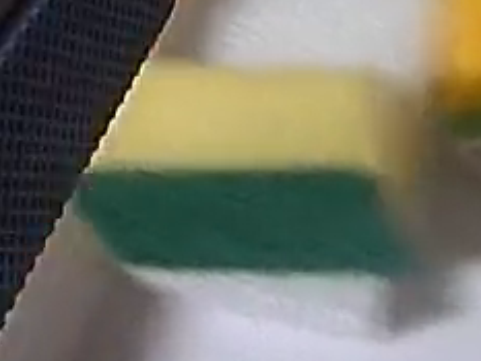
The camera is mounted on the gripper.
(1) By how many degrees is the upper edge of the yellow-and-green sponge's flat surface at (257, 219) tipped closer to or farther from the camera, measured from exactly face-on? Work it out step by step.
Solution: Normal (right, down, forward): (-0.08, 0.84, -0.54)
Result: closer to the camera by 59 deg
